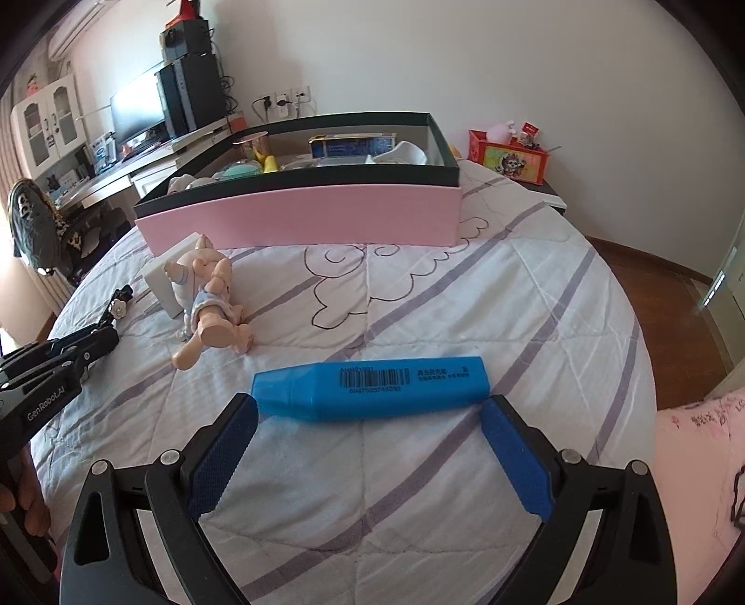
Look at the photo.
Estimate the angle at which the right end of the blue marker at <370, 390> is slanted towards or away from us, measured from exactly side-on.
1° away
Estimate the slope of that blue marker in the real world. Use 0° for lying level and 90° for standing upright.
2°
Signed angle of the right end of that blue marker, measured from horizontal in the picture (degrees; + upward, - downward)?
4
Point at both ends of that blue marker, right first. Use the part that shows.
<488, 377> and <251, 395>
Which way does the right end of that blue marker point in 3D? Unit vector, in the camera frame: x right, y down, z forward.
[1.00, -0.07, 0.04]
